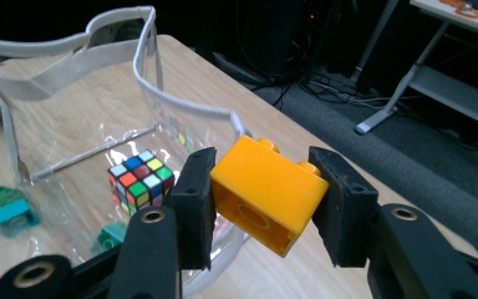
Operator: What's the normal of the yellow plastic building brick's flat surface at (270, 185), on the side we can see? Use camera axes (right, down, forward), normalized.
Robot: (0.02, -0.51, -0.86)
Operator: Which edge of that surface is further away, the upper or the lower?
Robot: The upper edge.
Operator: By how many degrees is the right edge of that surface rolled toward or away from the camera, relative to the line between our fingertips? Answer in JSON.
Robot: {"direction": "away", "degrees": 1}
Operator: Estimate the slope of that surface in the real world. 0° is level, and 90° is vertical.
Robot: 17°.
